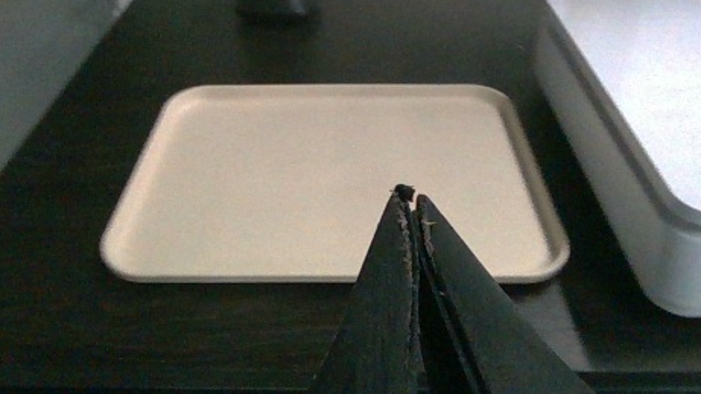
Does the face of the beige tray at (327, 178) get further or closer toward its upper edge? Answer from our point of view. further
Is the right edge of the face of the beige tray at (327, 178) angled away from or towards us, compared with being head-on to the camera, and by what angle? 4° towards
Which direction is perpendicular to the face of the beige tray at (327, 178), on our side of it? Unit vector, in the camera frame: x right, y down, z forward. [-0.02, -0.75, -0.66]
